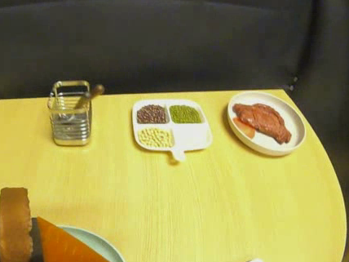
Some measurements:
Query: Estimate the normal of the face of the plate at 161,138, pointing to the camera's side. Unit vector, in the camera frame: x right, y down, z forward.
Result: (0.13, -0.71, -0.69)
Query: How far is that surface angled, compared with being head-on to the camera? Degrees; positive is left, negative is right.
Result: -8
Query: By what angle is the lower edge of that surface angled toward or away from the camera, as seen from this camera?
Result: 44° toward.
